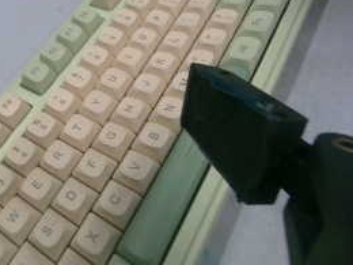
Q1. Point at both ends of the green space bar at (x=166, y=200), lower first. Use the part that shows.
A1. (x=131, y=263) and (x=199, y=140)

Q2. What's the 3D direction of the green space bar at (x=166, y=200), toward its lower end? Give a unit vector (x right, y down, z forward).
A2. (-0.44, 0.78, -0.45)

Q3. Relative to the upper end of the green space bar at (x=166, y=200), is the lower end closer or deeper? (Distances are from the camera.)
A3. Closer

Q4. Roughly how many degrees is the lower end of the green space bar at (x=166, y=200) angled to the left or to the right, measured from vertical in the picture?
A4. Left by 29°

